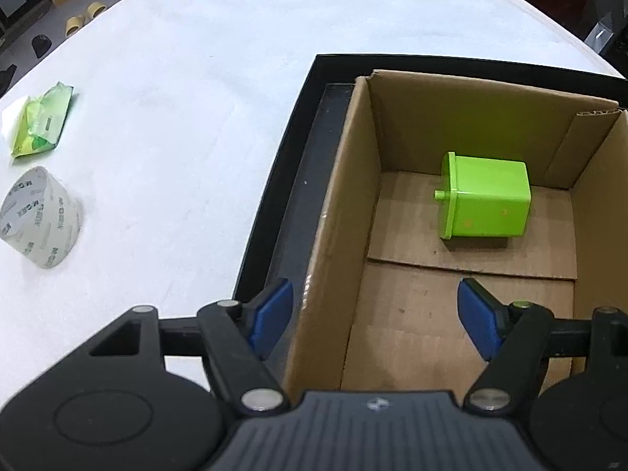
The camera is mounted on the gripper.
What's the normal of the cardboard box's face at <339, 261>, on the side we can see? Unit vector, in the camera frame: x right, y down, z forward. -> x=0.93, y=0.12, z=-0.35
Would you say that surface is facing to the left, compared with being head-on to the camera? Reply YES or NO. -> NO
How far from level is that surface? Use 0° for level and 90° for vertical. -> 88 degrees
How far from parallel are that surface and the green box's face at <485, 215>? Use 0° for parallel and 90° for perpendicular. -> 79 degrees
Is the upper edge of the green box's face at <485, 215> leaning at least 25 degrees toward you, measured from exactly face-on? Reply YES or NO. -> YES
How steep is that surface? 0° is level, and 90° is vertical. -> 59 degrees
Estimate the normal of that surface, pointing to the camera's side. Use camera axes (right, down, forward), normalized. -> x=-0.17, y=0.59, z=-0.79
